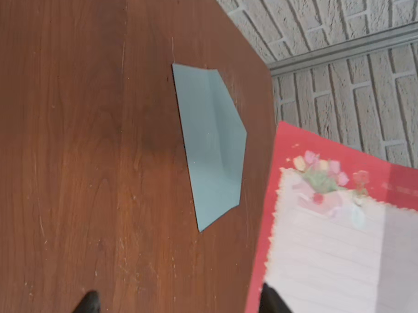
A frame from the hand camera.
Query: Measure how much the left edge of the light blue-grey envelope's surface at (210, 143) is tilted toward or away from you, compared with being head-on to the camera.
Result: 62 degrees toward me
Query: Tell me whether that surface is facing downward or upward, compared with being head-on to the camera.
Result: Upward
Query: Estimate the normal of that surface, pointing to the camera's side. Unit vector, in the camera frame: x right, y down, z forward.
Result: [0.88, -0.11, -0.47]
